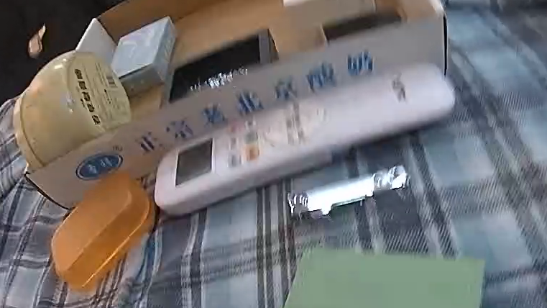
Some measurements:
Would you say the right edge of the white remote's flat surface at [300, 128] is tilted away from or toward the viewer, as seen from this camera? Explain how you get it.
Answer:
Normal (right, down, forward): [-0.35, -0.65, -0.68]
Result: toward
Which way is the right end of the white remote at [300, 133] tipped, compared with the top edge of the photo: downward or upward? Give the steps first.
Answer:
Ends: right [451, 84]; left [153, 195]
Result: up
